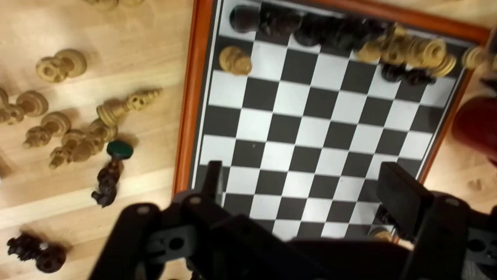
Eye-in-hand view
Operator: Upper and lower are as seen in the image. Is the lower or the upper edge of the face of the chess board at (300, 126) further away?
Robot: The lower edge
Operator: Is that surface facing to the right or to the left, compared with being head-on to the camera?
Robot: To the right
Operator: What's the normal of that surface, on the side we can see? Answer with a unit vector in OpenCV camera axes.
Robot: x=0.18, y=0.34, z=-0.92
